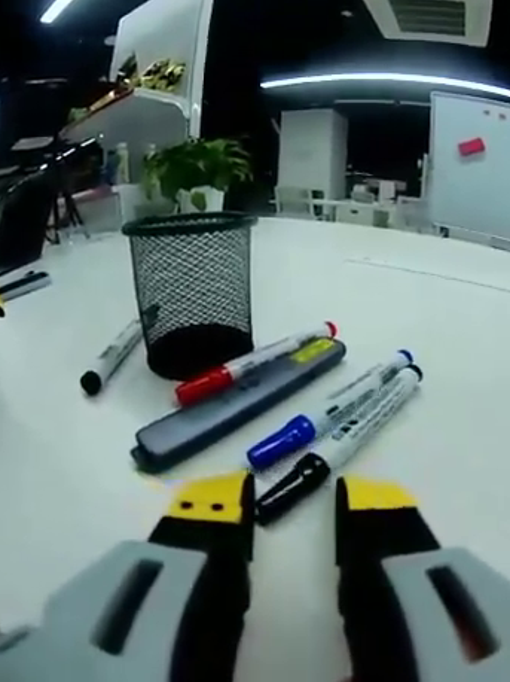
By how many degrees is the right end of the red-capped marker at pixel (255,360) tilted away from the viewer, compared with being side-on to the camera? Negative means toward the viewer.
33
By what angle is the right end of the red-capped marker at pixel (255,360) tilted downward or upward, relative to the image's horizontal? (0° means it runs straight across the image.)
25° up
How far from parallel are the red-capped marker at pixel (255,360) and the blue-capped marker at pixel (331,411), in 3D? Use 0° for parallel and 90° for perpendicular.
1°
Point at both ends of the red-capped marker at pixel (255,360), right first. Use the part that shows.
(334,323) and (176,397)
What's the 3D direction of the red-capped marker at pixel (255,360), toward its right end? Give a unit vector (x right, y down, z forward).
[0.78, -0.34, 0.52]
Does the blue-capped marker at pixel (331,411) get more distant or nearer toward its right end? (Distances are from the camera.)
More distant
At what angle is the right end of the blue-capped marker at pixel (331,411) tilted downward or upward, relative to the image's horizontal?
35° up
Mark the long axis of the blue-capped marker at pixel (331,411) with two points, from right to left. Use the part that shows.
(409,352) and (250,464)
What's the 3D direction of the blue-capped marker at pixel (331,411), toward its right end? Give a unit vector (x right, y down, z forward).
[0.80, -0.33, 0.50]
